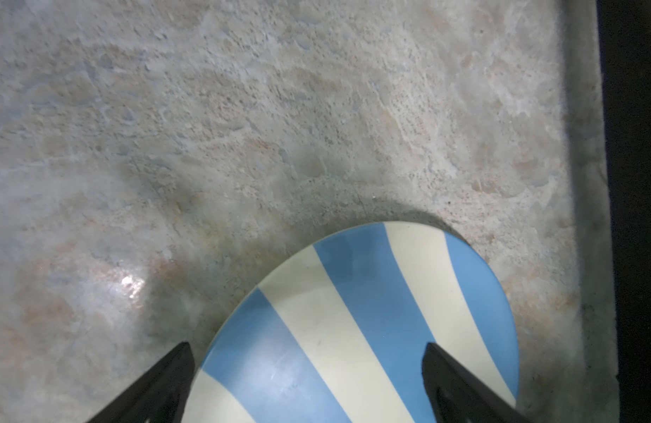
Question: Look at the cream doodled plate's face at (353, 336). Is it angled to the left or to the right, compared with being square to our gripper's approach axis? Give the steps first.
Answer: Normal (right, down, forward): x=0.37, y=0.07, z=-0.93
Fingers: x=-0.08, y=-0.43, z=0.90
Result: right

